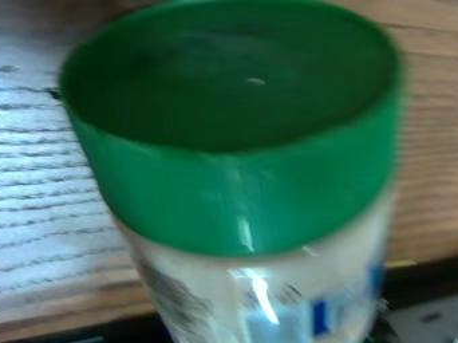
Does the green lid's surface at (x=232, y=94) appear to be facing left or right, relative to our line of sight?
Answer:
Left.
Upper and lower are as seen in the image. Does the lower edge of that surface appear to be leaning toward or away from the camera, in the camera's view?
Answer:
Toward.
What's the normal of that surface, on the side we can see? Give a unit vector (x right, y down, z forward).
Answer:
x=-0.14, y=-0.74, z=-0.66
